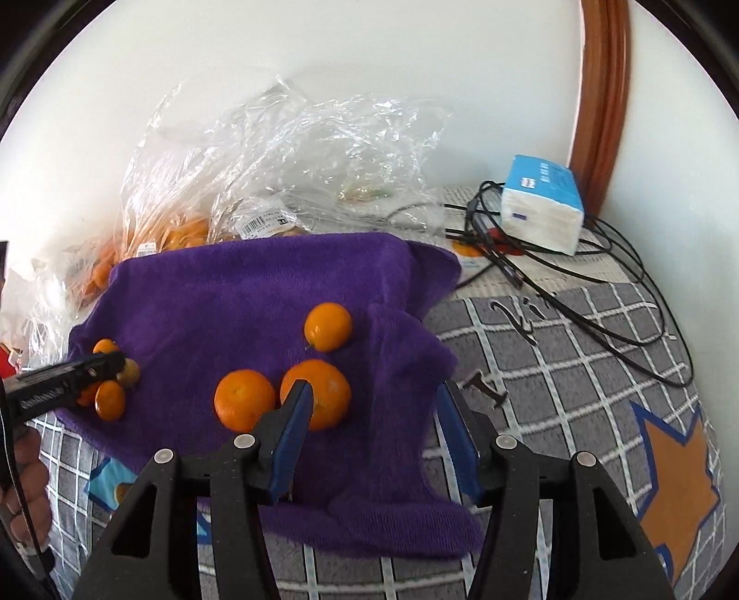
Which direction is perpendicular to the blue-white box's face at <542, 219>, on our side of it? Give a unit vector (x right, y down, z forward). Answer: x=-0.50, y=0.64, z=-0.59
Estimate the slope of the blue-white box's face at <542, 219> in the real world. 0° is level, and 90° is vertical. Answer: 88°
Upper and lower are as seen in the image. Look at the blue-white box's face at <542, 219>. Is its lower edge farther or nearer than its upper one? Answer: farther
